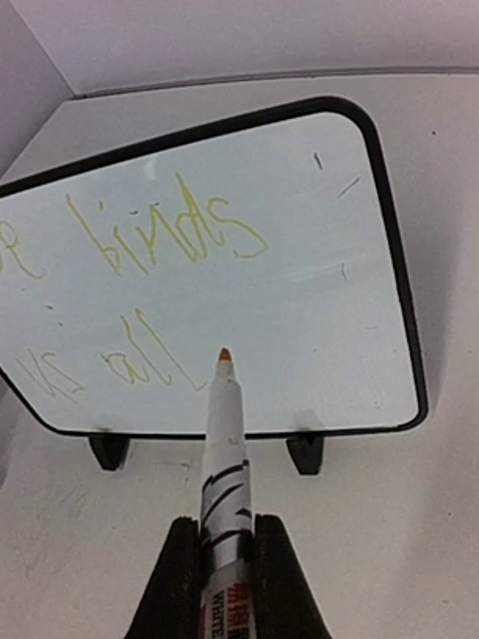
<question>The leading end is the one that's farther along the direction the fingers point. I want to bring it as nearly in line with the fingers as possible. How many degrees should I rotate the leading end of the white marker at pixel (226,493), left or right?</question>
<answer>0°</answer>
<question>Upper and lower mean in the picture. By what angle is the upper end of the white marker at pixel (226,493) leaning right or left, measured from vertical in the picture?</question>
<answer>0°</answer>
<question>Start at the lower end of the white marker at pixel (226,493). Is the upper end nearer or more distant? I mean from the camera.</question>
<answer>more distant</answer>
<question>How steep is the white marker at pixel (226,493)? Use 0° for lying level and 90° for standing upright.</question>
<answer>22°</answer>
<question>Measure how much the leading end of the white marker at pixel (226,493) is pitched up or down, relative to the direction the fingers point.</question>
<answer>1° down</answer>
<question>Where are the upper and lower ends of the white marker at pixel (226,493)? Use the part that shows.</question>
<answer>(227,348) and (226,638)</answer>
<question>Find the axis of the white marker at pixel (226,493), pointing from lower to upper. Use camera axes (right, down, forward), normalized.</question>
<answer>x=-0.02, y=-0.52, z=0.85</answer>
